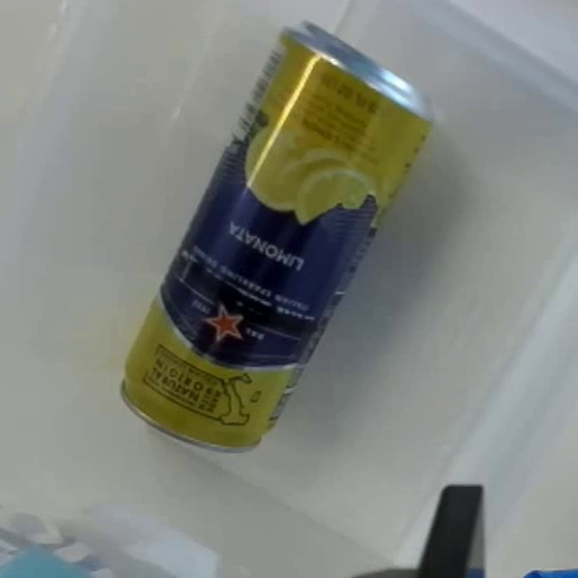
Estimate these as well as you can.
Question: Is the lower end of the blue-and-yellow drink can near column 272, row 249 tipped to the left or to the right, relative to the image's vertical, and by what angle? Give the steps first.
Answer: Ends: lower column 184, row 439; upper column 363, row 54
Result: 25° left.

